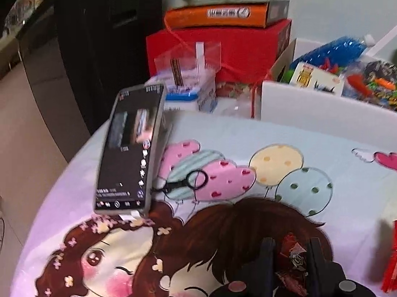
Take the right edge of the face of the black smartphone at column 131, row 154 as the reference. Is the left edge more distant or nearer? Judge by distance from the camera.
more distant
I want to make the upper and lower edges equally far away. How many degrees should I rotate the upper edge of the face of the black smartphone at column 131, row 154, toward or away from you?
turn it toward me by 28 degrees
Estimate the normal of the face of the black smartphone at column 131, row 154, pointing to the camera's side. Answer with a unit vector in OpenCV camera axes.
[-0.22, -0.44, -0.87]
